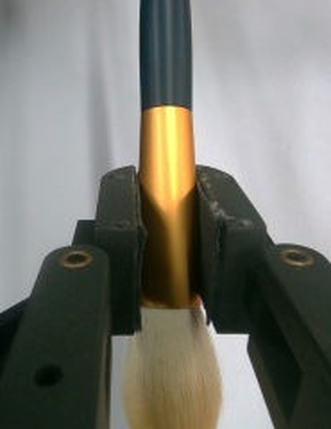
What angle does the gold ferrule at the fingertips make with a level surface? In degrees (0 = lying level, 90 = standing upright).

12°

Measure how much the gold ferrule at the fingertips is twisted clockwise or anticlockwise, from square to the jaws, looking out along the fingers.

0°

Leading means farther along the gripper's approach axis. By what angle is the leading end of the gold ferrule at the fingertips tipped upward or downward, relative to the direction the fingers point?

up by 59°

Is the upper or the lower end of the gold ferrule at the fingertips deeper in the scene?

upper

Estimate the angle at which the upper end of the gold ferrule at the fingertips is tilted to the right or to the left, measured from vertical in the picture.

left by 1°

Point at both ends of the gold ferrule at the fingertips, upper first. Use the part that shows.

(168, 106) and (172, 306)

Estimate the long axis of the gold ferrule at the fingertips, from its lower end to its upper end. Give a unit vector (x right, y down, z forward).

(-0.02, -0.97, 0.23)

